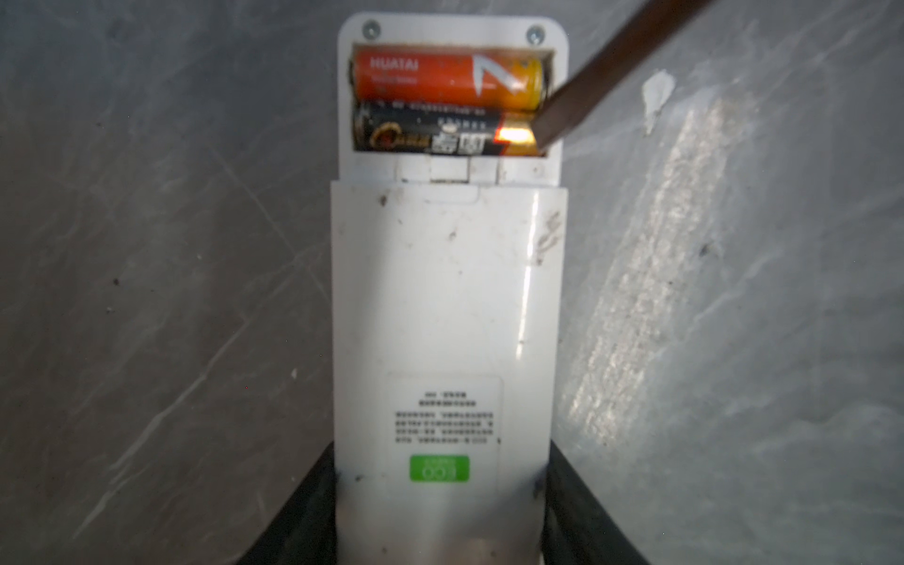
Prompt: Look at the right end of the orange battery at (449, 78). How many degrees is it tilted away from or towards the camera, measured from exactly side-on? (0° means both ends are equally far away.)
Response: away by 1 degree

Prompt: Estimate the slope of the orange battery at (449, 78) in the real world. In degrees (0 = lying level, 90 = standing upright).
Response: 8 degrees

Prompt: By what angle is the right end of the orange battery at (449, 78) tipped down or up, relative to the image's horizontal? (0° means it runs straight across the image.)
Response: down by 4 degrees

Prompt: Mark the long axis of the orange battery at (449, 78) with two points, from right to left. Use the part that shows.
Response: (547, 86) and (351, 71)

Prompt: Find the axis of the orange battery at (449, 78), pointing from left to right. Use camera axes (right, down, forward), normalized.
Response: x=1.00, y=0.06, z=0.05

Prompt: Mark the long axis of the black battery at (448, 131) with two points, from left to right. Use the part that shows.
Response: (353, 125) and (542, 136)

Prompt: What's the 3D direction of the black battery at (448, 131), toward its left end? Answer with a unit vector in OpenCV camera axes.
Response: x=-1.00, y=-0.05, z=-0.05

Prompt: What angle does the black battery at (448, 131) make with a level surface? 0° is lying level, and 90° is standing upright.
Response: 8 degrees

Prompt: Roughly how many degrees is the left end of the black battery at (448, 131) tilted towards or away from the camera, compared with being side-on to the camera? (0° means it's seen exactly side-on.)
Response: towards by 1 degree

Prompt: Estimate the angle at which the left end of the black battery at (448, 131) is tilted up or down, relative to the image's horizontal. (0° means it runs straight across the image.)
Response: up by 3 degrees

